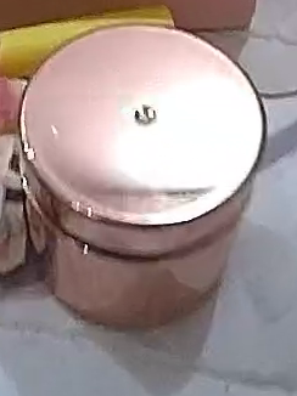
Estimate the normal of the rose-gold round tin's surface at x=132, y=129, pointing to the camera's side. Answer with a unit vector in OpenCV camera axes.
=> x=0.06, y=-0.44, z=-0.90
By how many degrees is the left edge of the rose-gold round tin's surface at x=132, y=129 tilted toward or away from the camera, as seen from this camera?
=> Toward by 3°.
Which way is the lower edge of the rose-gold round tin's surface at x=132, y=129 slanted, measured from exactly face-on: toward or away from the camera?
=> Toward.
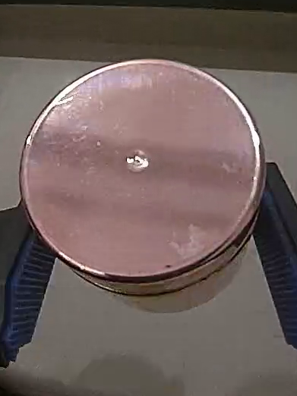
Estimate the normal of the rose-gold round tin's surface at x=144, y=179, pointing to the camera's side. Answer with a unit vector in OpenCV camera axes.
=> x=-0.10, y=-0.31, z=-0.95
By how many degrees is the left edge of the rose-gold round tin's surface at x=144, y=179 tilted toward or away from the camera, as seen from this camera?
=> Away by 6°.
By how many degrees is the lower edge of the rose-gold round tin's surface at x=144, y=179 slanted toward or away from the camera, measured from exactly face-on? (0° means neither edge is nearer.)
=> Toward by 20°.
